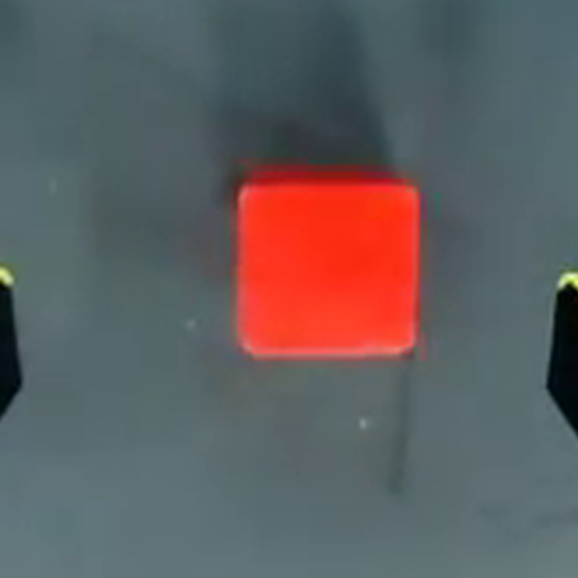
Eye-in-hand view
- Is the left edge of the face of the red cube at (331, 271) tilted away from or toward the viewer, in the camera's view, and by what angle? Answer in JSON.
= {"direction": "toward", "degrees": 3}
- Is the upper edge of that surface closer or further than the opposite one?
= closer
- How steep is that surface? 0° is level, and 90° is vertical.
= 1°
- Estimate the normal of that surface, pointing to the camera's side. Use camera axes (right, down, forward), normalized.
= x=0.00, y=0.26, z=-0.97
